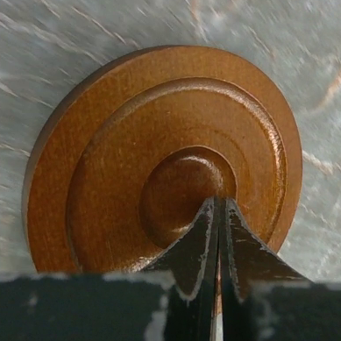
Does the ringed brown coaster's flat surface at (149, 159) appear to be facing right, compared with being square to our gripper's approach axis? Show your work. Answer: Normal (right, down, forward): (0.40, 0.28, -0.87)
Fingers: (0.08, -0.79, 0.61)
Result: yes
